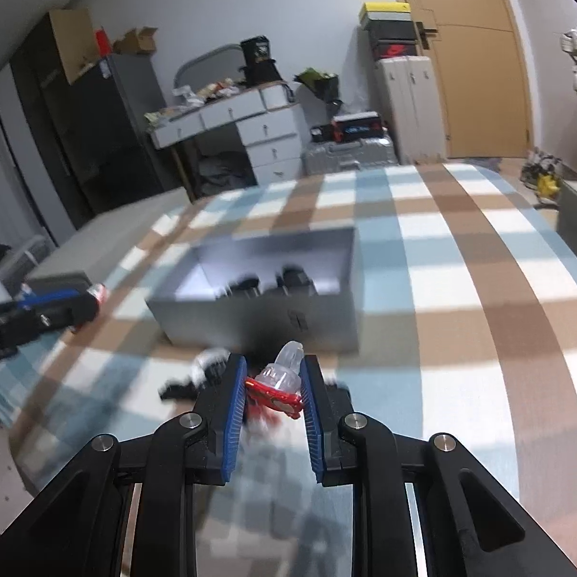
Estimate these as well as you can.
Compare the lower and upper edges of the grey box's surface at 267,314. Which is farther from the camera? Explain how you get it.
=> Normal (right, down, forward): x=-0.24, y=0.61, z=-0.75
Result: Lower.
